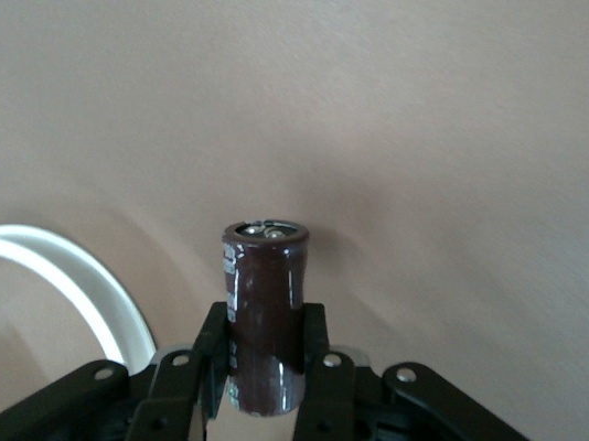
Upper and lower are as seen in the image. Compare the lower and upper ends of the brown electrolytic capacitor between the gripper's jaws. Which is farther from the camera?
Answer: lower
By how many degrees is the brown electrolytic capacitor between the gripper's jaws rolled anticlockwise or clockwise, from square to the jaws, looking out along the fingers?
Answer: clockwise by 2°
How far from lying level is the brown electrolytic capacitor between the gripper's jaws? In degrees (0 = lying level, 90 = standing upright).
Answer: 0°
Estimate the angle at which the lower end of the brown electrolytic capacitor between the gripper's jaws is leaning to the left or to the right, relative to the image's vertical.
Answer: 0°
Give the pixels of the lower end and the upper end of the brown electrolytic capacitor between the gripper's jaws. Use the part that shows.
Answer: (265, 416) and (266, 220)
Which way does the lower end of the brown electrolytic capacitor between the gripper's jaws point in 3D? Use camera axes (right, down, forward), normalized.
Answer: [-0.01, 0.97, 0.23]
